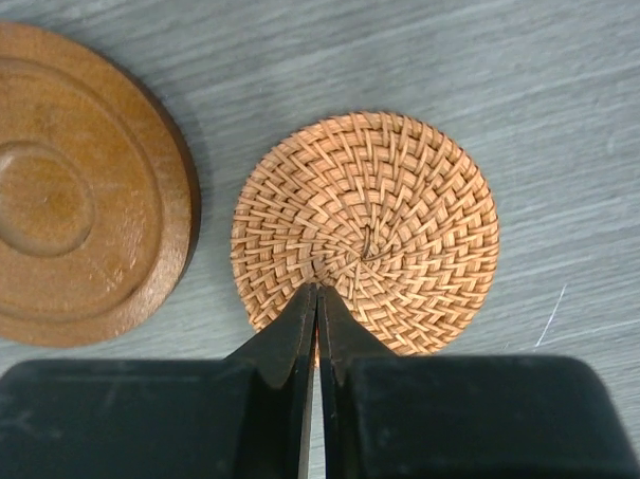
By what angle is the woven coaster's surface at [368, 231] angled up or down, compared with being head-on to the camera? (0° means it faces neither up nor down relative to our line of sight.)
13 degrees down

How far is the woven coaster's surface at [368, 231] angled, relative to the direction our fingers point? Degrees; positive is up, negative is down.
35

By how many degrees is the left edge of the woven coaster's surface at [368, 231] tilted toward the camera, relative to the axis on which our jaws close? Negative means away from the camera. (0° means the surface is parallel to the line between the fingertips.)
-2

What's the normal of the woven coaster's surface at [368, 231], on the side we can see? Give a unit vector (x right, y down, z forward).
[-0.04, 0.25, -0.97]

